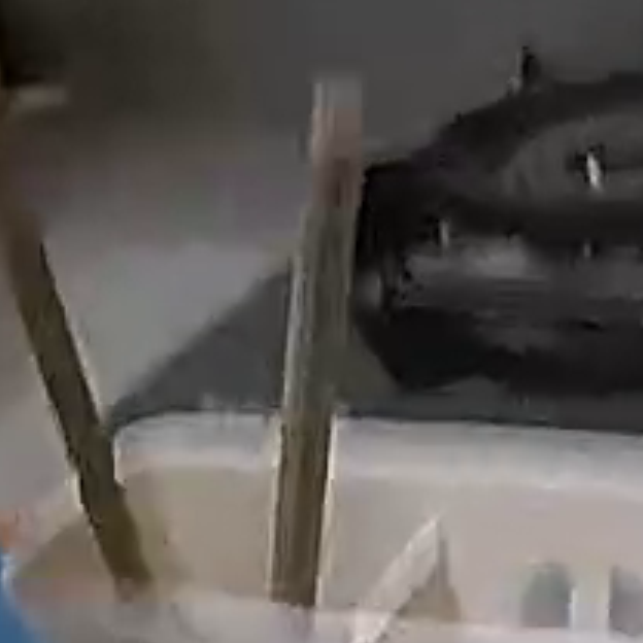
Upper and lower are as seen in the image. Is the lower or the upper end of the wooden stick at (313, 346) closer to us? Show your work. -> Ends: lower (289, 612); upper (343, 81)
Axis, upper to lower (right, down, forward): (-0.07, 0.77, 0.63)
Result: the upper end
